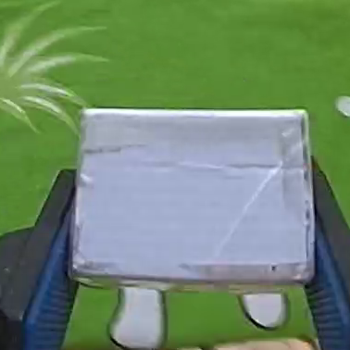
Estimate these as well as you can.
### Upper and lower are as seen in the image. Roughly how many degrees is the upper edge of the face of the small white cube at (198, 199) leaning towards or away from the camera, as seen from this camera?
10° away from the camera

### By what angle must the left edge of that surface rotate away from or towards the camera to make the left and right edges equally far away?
turn it 4° towards the camera

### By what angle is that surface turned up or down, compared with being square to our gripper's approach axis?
41° up

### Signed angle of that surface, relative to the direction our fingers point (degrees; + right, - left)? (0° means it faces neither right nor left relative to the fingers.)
-6

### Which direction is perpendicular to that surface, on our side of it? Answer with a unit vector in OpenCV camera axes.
(-0.10, -0.21, -0.97)

